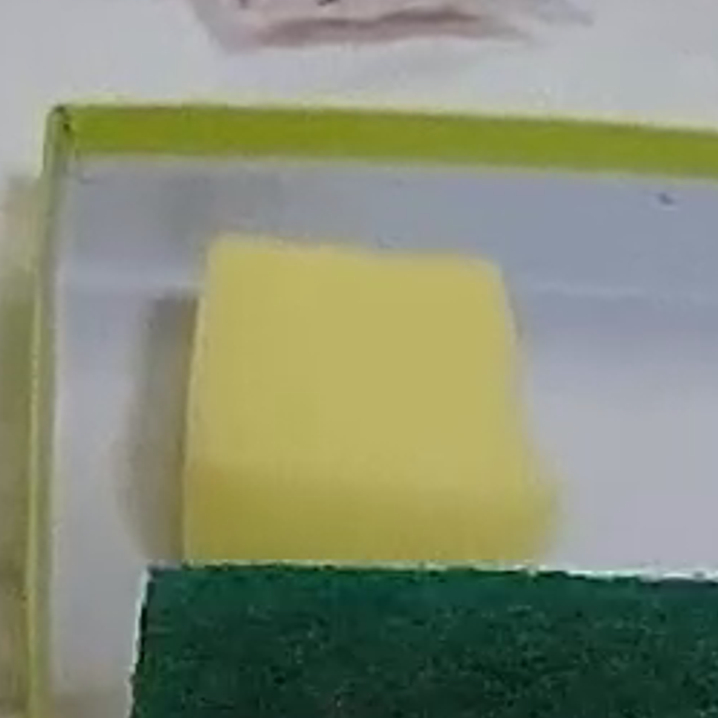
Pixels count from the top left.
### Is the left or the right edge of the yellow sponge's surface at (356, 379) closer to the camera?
The left edge

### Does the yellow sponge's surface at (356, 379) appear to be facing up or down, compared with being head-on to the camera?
Up

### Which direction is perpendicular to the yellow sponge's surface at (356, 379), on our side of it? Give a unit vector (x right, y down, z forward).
[0.14, -0.77, -0.62]

